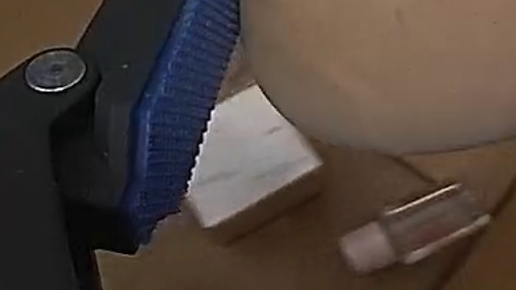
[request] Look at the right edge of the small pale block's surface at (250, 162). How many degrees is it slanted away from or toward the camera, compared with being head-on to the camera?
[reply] 5° toward the camera.
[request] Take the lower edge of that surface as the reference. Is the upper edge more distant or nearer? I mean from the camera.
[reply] More distant.
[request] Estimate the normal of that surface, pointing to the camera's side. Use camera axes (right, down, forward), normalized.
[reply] [-0.08, -0.20, -0.98]
